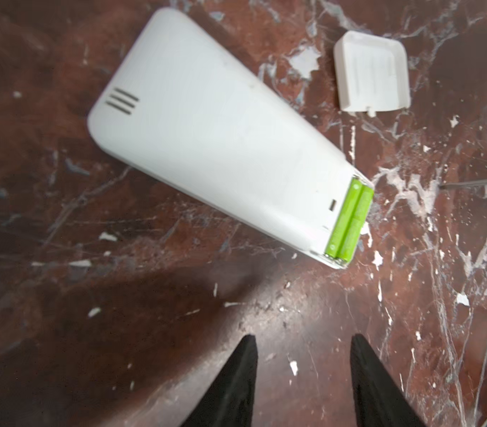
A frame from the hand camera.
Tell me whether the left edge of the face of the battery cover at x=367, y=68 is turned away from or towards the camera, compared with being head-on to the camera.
towards
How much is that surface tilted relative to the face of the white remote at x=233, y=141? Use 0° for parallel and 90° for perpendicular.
9°
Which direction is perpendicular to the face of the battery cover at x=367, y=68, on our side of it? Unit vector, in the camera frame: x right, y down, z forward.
(0.35, 0.18, -0.92)
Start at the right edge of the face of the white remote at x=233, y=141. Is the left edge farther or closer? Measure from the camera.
closer
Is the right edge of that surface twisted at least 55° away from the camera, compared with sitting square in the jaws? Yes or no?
no
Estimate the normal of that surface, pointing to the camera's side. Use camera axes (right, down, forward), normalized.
(0.32, 0.04, -0.95)
